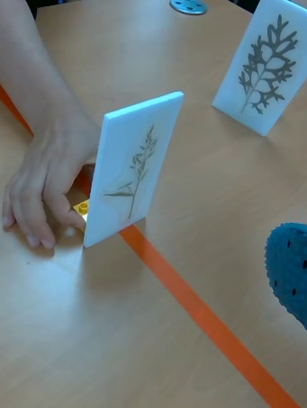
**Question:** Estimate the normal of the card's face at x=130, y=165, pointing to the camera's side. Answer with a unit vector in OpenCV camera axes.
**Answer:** (0.64, 0.63, -0.43)

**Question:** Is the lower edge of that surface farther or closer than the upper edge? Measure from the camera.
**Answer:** Farther.

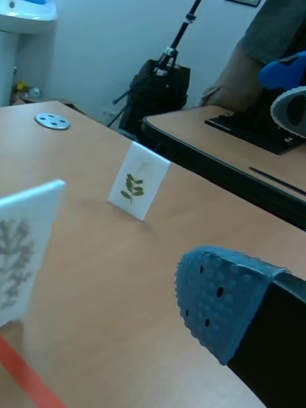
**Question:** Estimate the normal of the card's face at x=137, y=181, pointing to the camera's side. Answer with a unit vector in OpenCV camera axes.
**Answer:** (-0.39, 0.29, -0.88)

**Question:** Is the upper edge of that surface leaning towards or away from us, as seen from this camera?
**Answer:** Towards us.

